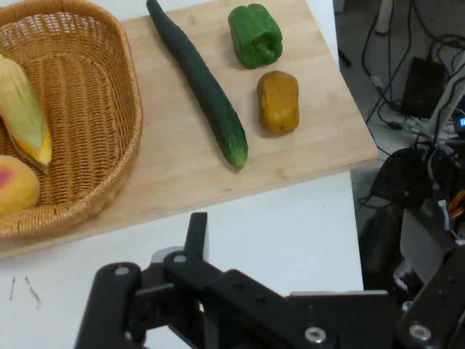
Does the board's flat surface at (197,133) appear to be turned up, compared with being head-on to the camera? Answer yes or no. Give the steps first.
Normal (right, down, forward): [-0.05, -0.49, -0.87]
Result: yes
